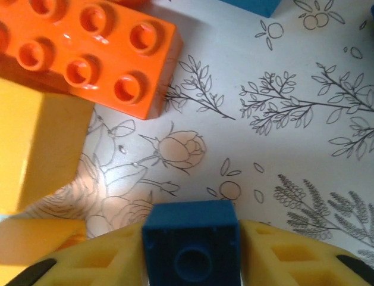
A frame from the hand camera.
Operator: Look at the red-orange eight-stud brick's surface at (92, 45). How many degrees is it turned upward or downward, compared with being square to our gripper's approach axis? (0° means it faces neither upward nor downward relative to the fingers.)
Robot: 18° upward
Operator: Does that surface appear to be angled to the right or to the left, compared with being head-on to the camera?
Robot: to the left
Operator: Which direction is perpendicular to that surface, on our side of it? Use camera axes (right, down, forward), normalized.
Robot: (-0.08, 0.12, -0.99)
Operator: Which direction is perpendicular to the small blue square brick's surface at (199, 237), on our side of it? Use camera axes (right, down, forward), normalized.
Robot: (-0.04, 0.12, -0.99)
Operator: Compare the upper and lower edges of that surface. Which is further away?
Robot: the lower edge
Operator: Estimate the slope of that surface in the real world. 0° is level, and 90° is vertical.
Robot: 4°
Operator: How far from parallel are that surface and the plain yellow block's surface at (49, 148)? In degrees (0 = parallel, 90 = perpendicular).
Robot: 87°
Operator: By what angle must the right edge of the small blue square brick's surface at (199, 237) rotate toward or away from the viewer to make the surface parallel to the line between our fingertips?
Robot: turn it 1° away from the viewer
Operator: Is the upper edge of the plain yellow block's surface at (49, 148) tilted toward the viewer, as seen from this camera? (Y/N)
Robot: Y
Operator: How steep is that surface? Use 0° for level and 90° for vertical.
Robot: 90°
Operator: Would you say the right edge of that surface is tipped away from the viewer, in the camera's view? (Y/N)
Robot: Y
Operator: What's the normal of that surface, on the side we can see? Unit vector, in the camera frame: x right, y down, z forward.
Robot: (0.94, 0.33, -0.05)
